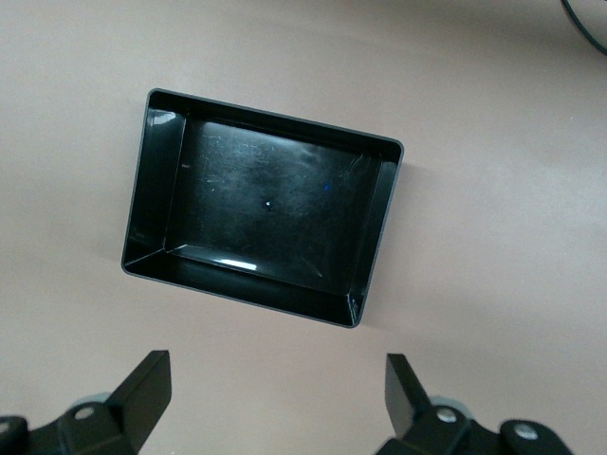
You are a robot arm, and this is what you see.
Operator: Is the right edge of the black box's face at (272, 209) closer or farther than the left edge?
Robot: closer
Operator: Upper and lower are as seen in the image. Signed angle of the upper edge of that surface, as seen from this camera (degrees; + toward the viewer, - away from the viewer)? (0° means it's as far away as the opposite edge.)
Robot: 4
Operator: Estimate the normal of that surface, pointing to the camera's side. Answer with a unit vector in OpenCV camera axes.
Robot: [-0.08, 0.11, -0.99]
